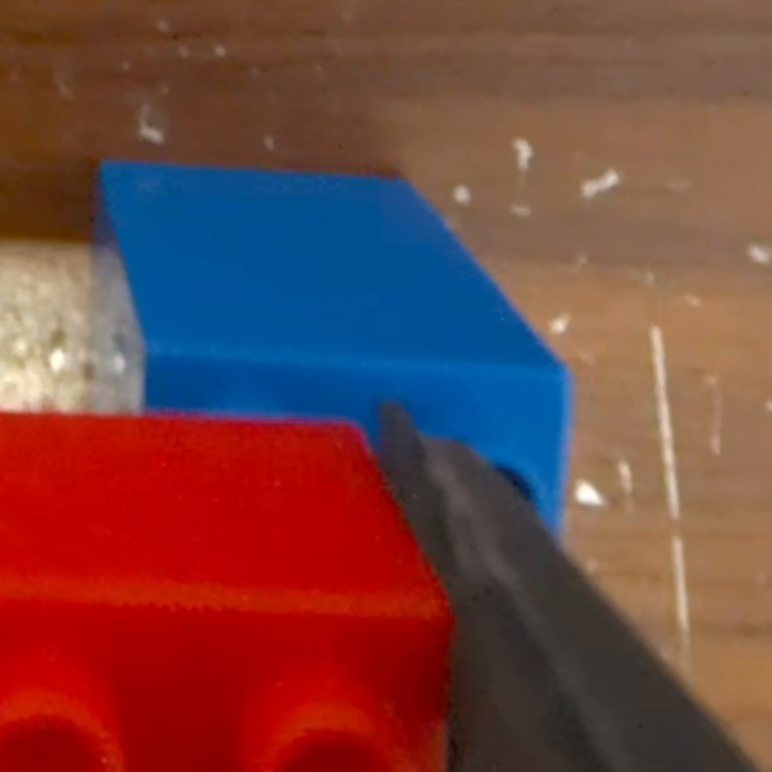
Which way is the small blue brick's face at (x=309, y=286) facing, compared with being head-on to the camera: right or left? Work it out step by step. Normal (right, down, forward): (0.12, -0.87, -0.47)
Result: right
